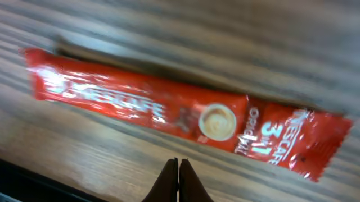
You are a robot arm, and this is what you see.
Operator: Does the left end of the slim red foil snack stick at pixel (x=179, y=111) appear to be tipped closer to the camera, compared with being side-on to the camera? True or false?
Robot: False
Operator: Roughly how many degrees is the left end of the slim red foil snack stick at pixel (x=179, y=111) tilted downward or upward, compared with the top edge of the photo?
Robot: Upward by 15 deg
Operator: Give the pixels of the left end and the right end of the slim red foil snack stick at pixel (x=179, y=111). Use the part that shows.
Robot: (x=19, y=68) and (x=345, y=155)
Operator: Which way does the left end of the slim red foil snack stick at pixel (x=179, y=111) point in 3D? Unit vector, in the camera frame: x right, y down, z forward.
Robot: x=-0.96, y=-0.25, z=0.10
